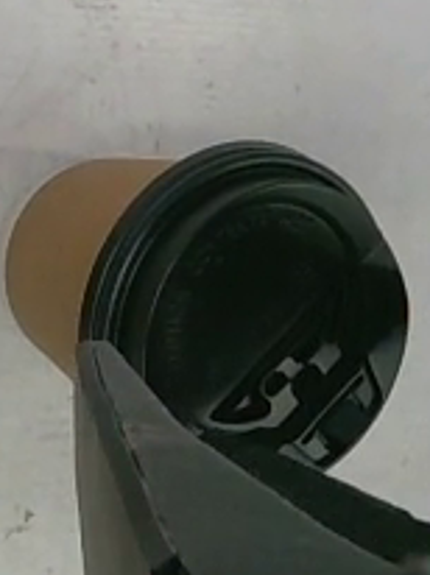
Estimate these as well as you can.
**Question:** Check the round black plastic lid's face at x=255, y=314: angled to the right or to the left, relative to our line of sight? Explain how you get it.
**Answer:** Normal (right, down, forward): (0.53, 0.22, -0.82)
Result: to the right

